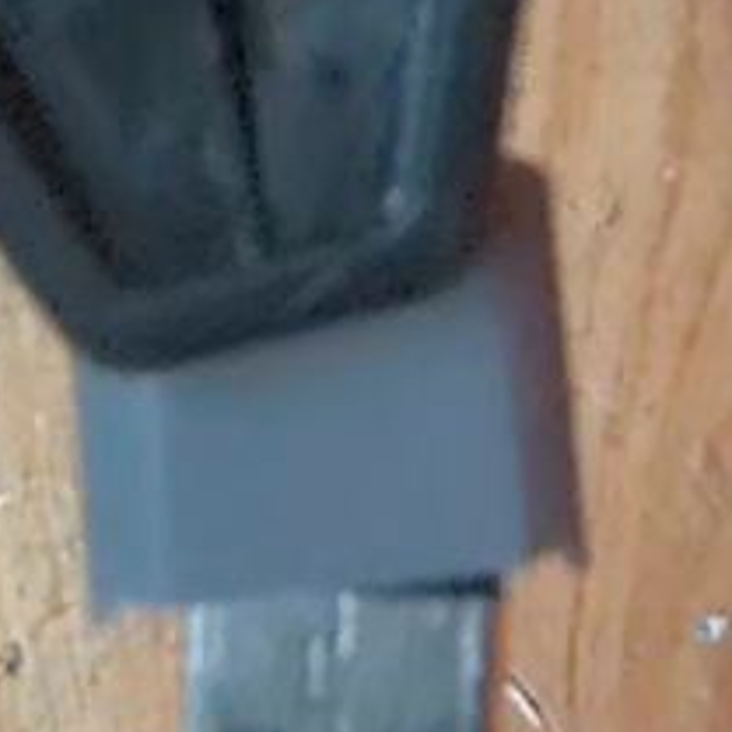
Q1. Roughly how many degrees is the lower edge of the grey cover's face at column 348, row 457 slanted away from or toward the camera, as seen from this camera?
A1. 14 degrees away

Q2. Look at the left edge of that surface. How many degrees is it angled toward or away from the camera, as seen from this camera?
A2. 2 degrees toward

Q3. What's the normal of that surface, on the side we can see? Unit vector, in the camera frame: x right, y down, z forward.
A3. x=0.04, y=0.21, z=-0.98

